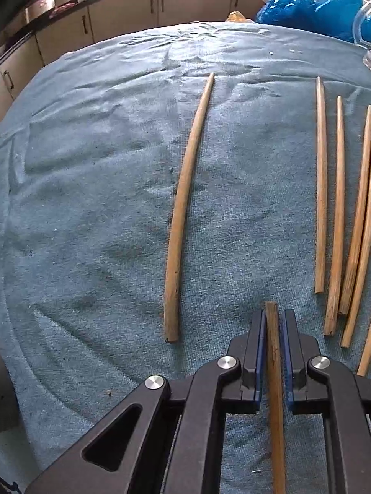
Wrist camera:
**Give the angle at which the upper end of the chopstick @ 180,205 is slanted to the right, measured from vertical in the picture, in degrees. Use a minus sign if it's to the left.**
9

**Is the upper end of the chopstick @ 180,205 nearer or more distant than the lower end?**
more distant

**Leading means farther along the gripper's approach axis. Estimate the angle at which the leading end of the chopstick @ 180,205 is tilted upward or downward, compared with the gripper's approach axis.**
57 deg up

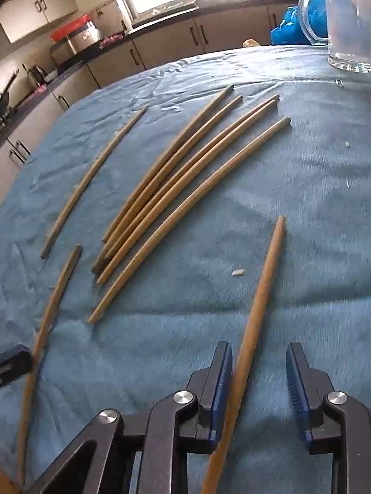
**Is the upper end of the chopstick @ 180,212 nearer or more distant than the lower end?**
more distant

